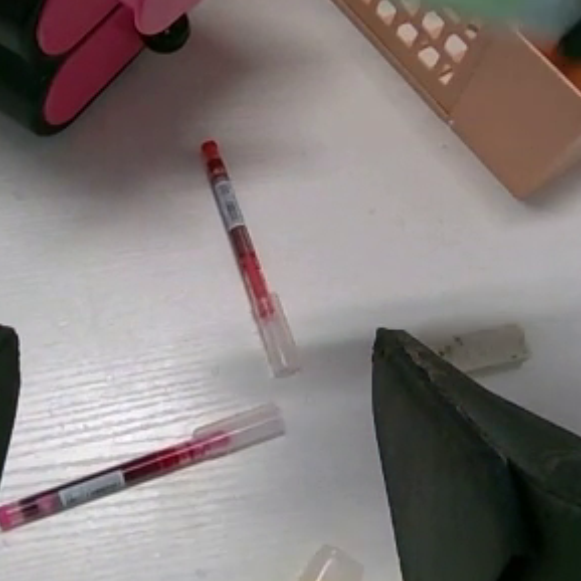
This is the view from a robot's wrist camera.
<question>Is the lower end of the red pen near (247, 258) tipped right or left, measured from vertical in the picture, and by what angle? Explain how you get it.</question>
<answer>Ends: lower (290, 375); upper (205, 142)
Result: Right by 20 degrees</answer>
